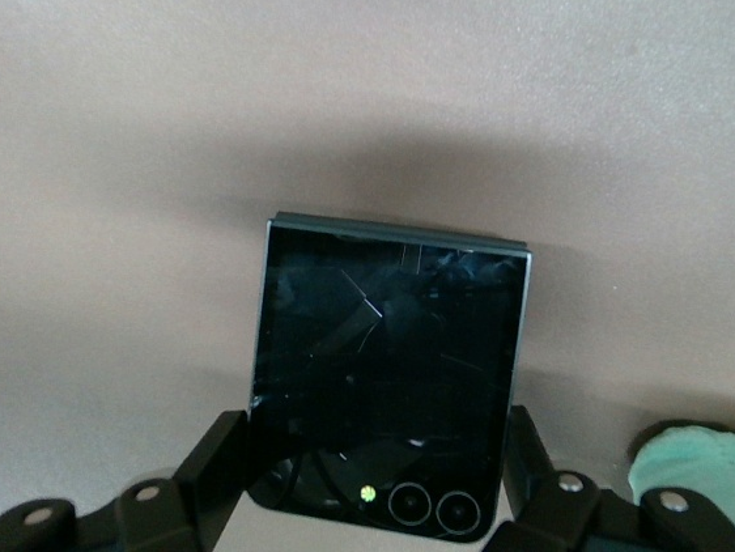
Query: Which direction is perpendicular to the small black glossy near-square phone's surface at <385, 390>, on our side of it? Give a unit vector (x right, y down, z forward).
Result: x=-0.16, y=0.06, z=-0.99
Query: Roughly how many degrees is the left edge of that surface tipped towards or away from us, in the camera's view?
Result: away by 7°
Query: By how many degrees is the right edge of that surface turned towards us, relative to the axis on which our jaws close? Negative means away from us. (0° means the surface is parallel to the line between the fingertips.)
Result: 5
